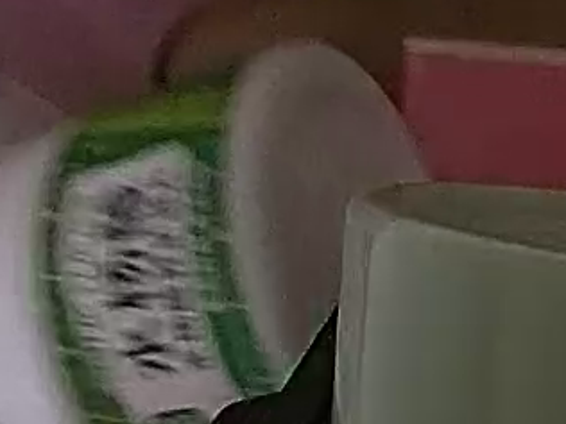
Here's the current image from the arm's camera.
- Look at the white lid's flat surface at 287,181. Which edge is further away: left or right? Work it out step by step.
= Normal (right, down, forward): [0.84, -0.20, -0.50]
Result: the right edge
